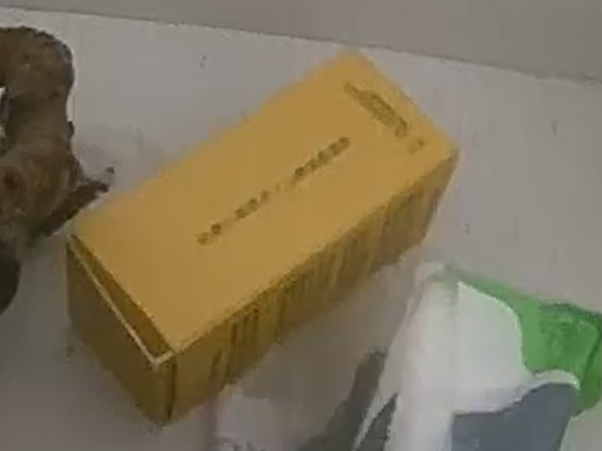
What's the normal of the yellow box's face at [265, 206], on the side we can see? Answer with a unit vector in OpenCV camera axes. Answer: [0.15, -0.51, -0.85]
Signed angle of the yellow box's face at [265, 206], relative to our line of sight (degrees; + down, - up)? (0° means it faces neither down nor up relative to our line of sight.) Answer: -32
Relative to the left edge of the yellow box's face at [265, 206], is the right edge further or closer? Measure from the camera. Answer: further
